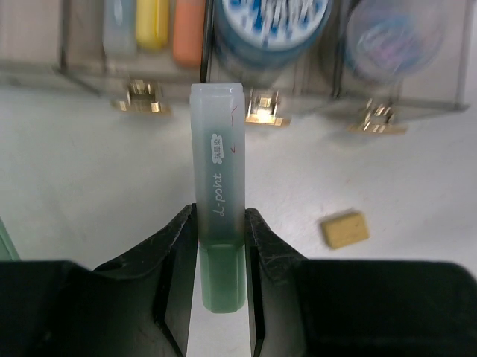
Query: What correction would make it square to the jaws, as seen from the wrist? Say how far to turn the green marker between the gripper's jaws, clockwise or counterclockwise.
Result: Turn it 1 degree clockwise.
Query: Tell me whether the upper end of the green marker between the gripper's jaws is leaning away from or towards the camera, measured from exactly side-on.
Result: Towards.
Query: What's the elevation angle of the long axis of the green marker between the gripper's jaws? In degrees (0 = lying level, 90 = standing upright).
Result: 14 degrees.
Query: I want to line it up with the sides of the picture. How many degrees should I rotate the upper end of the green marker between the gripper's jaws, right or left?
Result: Turn it 2 degrees right.
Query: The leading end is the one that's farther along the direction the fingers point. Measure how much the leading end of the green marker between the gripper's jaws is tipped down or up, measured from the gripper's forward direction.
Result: 56 degrees up.
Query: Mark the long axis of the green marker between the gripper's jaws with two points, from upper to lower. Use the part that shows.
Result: (215,83) and (224,312)
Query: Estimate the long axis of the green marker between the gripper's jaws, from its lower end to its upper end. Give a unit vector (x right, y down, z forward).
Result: x=-0.02, y=-0.96, z=-0.28
